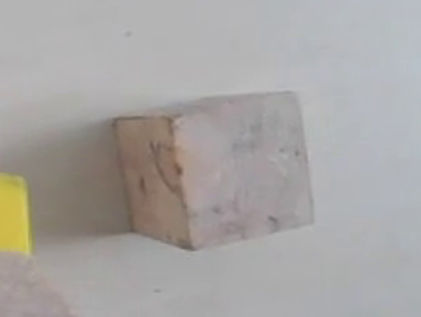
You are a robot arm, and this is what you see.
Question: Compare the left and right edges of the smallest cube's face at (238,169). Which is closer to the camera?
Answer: Left.

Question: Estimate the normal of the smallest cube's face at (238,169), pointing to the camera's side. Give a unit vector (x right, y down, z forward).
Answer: x=0.48, y=0.03, z=-0.88

